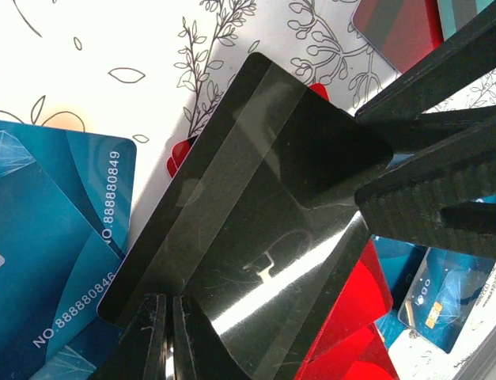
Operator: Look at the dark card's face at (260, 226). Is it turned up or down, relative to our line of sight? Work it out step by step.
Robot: Normal (right, down, forward): [0.43, 0.09, -0.90]
Result: Down
